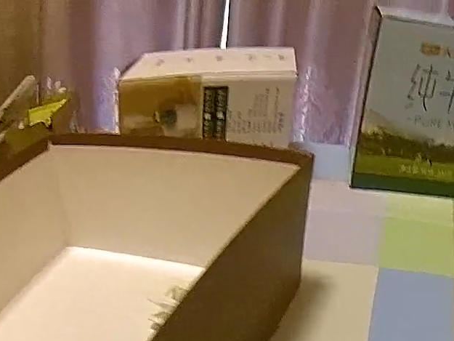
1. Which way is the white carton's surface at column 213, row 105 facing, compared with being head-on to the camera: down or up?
down
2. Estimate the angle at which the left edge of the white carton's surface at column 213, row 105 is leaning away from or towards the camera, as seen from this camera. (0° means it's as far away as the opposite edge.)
away from the camera by 4 deg
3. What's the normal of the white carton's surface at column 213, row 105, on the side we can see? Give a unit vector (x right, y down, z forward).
(-0.04, 0.40, -0.92)
